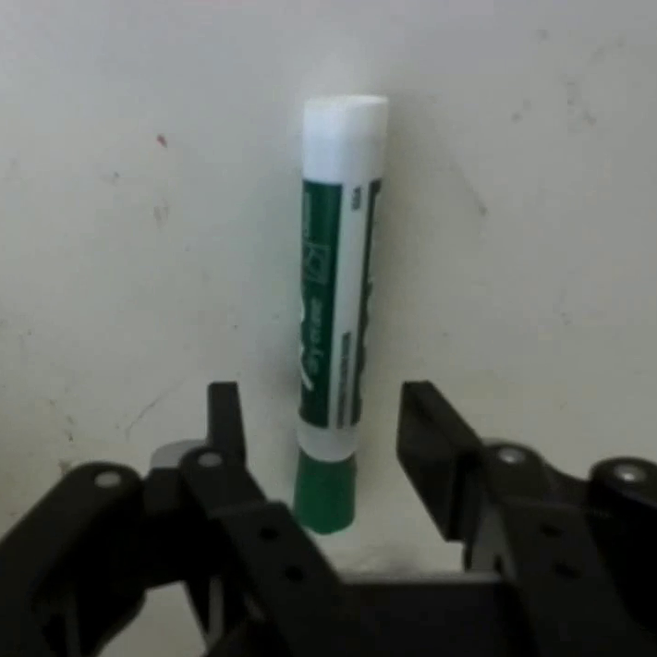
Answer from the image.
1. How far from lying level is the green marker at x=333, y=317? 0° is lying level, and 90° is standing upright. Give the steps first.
Ends: lower x=321, y=533; upper x=346, y=95
Axis, upper to lower (right, down, forward): [-0.05, 0.90, 0.44]
Up: [0.20, 0.42, -0.88]
Result: 1 degree
